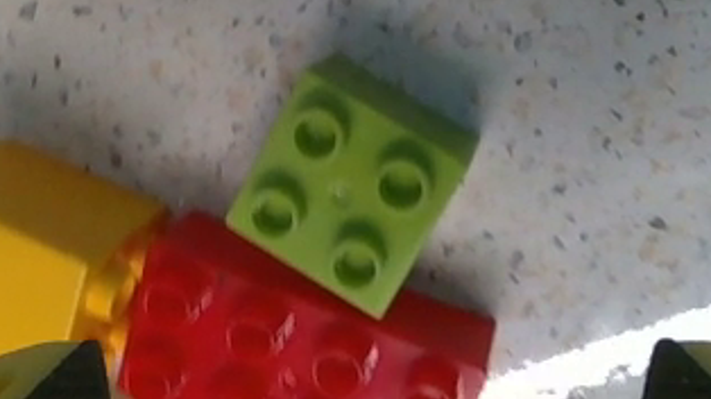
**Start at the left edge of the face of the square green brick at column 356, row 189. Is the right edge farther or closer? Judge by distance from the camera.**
closer

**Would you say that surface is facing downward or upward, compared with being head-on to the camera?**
down

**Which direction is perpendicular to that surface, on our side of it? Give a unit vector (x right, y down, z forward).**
(-0.26, 0.26, -0.93)

